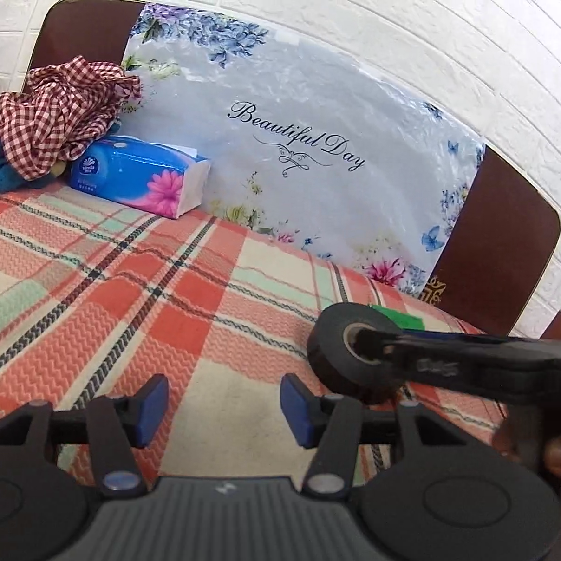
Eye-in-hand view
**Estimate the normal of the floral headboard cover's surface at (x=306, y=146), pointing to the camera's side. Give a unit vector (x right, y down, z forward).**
x=0.01, y=0.38, z=-0.92

